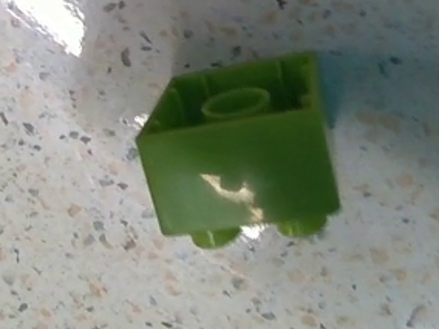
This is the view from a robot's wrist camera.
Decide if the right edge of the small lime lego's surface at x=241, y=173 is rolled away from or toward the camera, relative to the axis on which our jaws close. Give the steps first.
Normal (right, down, forward): [-0.12, 0.45, -0.89]
Line between the fingertips: [1.00, -0.01, 0.03]
Result: Toward.
